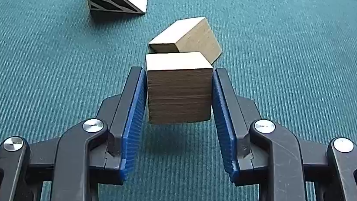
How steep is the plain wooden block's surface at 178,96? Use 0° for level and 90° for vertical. 53°
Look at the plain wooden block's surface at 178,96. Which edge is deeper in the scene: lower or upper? lower
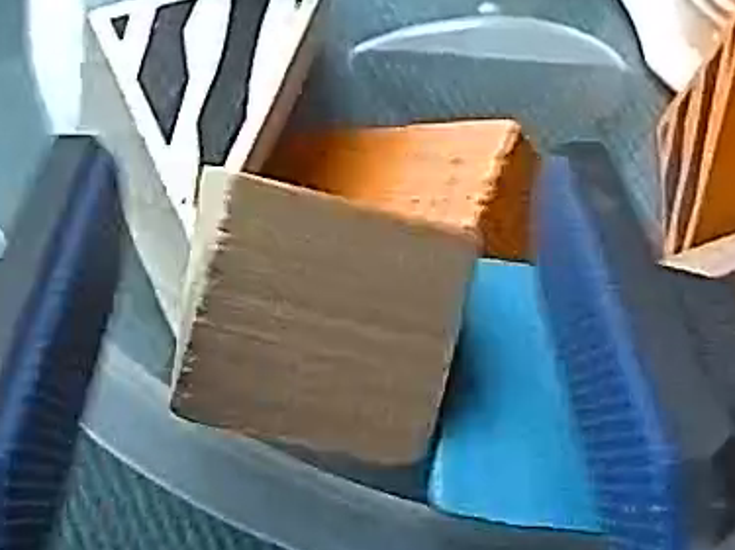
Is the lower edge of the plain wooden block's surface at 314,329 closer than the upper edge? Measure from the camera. no
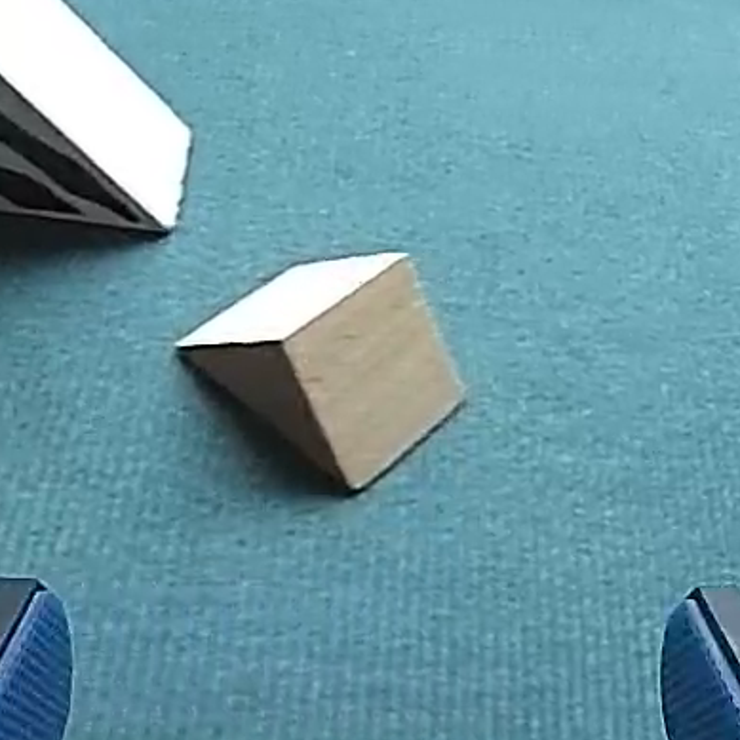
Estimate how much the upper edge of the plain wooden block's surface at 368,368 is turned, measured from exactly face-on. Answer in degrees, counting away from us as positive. 4
